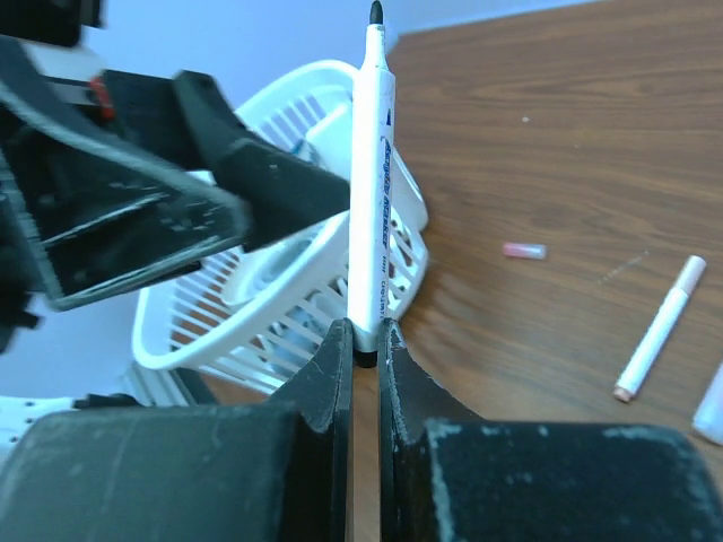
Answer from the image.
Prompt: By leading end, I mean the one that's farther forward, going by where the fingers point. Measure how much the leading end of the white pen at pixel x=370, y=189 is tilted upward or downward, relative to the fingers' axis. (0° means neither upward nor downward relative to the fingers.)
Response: 49° upward

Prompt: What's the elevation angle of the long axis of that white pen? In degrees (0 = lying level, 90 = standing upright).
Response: 36°

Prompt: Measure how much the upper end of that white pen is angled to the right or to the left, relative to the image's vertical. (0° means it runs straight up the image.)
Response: 2° to the right

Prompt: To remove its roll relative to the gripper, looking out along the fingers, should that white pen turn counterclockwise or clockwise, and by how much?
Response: Turn it 3° counterclockwise

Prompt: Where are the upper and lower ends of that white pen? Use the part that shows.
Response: x=377, y=0 and x=364, y=355

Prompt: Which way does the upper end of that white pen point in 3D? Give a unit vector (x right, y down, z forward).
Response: [0.03, -0.99, -0.14]

